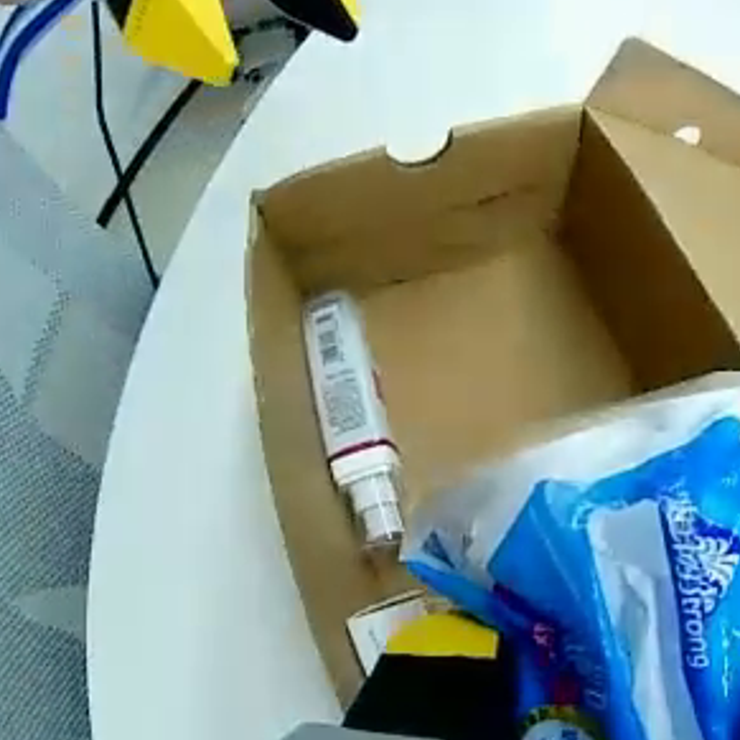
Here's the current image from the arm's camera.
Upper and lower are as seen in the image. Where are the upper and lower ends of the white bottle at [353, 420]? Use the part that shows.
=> [327, 293] and [390, 544]
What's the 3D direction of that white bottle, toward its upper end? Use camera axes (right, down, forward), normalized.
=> x=-0.22, y=-0.88, z=0.43
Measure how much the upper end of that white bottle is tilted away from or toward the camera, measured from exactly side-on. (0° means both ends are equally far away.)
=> 22° away from the camera
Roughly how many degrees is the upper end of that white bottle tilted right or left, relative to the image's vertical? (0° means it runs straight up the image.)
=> 14° left
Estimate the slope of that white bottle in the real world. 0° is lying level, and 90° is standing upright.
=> 5°
